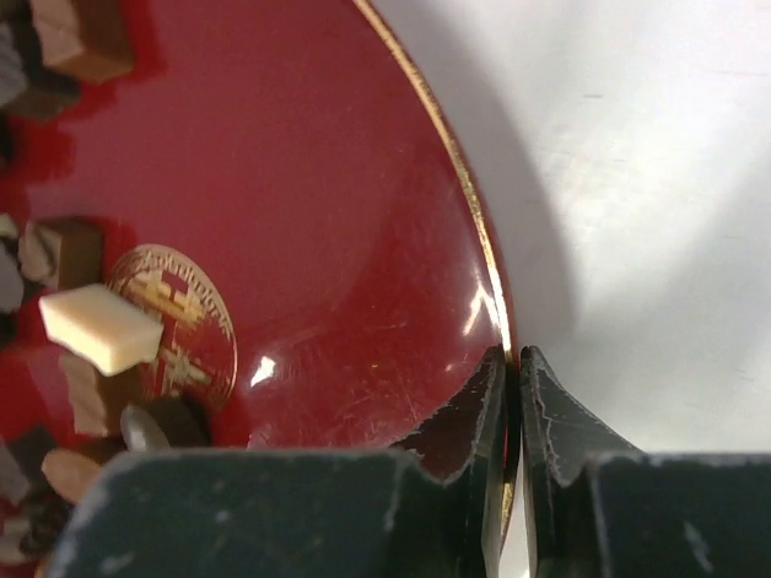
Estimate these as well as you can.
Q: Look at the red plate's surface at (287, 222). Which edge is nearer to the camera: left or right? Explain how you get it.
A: Normal (right, down, forward): (-0.57, 0.17, -0.81)
Result: Right.
